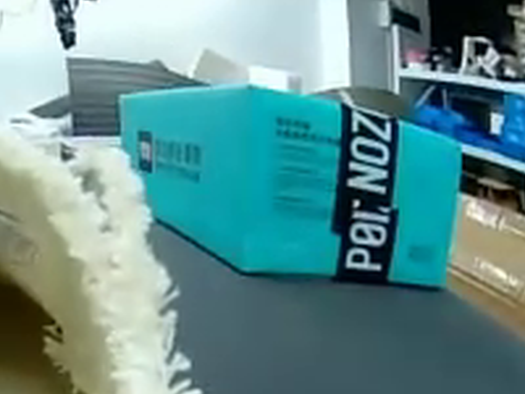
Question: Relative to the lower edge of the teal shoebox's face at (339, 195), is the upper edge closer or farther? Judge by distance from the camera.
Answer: closer

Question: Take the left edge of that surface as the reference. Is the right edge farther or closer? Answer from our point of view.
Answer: farther

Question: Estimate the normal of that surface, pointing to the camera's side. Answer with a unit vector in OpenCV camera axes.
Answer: (0.48, 0.16, -0.86)

